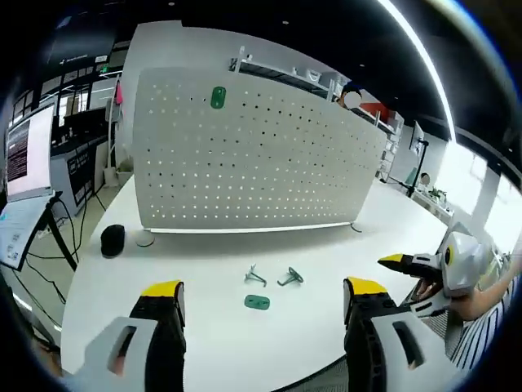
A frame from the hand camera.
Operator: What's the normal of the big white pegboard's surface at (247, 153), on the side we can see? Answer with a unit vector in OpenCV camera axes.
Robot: x=0.31, y=0.46, z=-0.83
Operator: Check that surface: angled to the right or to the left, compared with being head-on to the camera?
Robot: to the right
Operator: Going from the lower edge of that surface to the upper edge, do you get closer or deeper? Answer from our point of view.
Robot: closer
